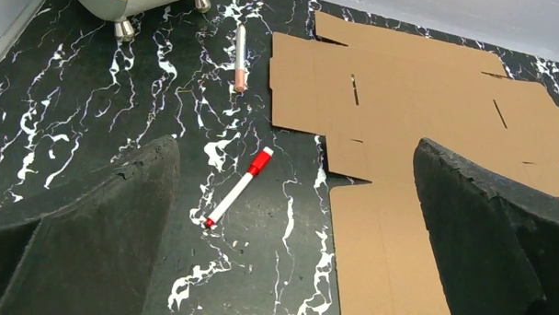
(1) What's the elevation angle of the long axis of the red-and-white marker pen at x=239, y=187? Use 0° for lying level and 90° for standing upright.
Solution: 2 deg
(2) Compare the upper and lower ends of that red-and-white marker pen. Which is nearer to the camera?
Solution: lower
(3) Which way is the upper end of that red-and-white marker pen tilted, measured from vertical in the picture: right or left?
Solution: right
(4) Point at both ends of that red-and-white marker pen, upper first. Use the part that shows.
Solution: x=271, y=149 and x=206, y=227
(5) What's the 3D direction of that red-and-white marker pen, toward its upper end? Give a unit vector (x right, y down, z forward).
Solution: (0.53, -0.66, 0.52)
